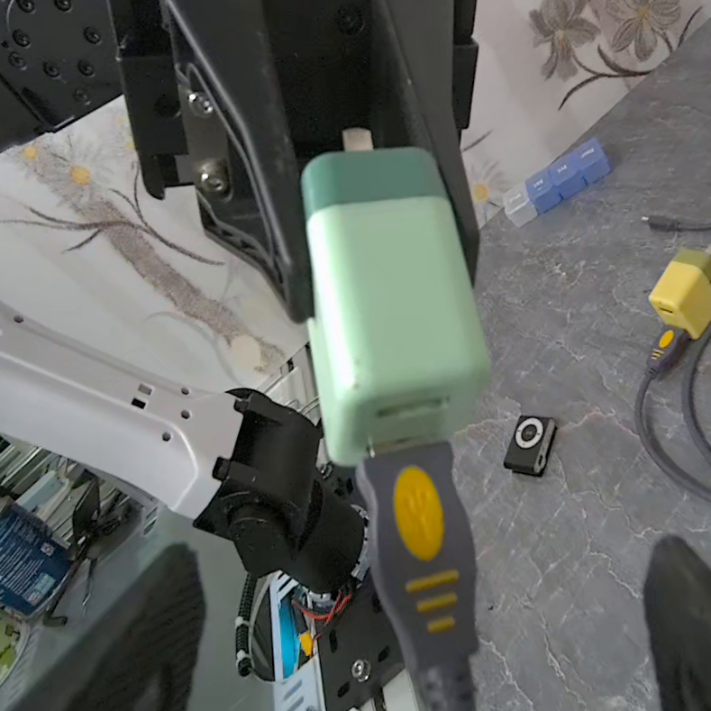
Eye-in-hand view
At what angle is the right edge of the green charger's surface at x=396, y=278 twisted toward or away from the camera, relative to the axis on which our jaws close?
8 degrees away from the camera
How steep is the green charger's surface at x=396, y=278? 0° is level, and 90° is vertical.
53 degrees
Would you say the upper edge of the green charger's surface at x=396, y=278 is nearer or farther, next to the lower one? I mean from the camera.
farther
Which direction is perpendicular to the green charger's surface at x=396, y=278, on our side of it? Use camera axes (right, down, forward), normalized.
(0.05, -0.28, -0.96)
